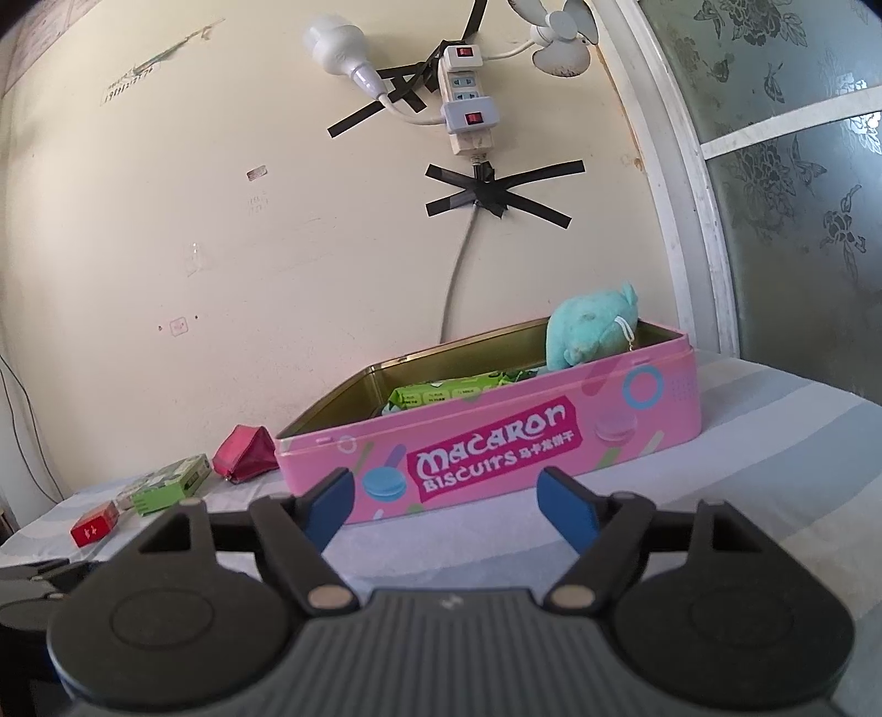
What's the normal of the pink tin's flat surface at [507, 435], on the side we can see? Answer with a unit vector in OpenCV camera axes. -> (-0.07, 0.17, -0.98)
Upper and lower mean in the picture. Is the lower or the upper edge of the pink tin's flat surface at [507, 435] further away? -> lower
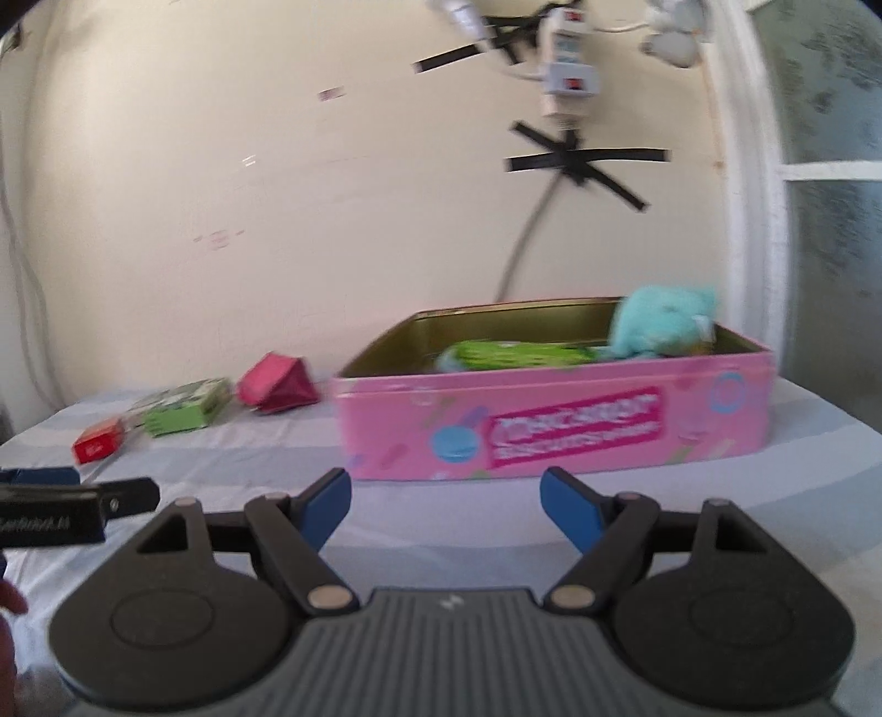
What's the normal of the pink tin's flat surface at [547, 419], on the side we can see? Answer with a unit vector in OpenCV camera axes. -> (-0.14, 0.26, -0.95)
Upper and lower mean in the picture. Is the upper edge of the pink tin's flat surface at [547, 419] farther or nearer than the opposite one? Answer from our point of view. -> nearer
